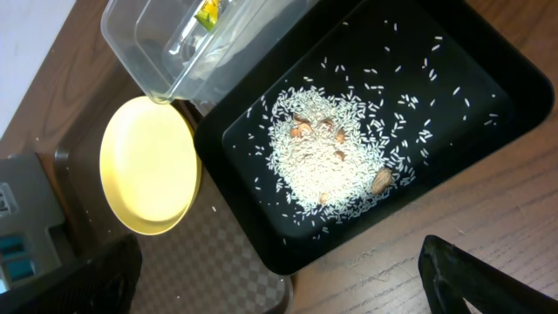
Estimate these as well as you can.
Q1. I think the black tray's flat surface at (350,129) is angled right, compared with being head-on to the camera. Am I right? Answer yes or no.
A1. no

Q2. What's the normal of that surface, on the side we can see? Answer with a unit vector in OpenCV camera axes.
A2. x=-0.42, y=0.03, z=-0.91

